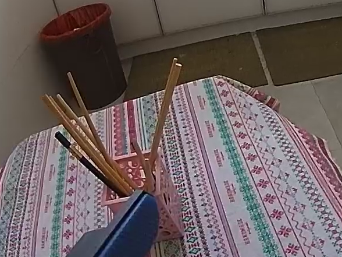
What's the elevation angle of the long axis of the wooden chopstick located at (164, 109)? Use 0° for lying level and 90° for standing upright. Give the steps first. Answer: Ends: lower (151, 160); upper (179, 59)
Axis, upper to lower (right, down, forward): [-0.25, 0.86, 0.44]
Up: [-0.28, -0.74, -0.61]
Result: 57 degrees.
